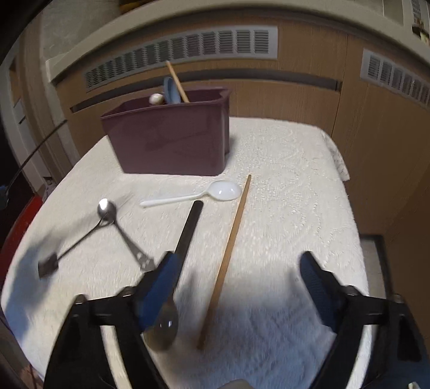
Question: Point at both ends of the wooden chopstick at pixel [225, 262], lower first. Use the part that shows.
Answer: [199, 349] and [250, 174]

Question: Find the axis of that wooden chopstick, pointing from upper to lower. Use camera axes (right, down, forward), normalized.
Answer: (-0.30, 0.69, -0.66)

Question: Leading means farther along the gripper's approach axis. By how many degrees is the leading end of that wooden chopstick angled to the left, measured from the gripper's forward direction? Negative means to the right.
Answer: -15

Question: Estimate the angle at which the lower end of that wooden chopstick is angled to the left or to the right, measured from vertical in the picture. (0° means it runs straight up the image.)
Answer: 16° left.

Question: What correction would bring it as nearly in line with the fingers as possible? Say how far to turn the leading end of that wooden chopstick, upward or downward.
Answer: Turn it 33° down.

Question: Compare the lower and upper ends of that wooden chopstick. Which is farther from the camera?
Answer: Upper.

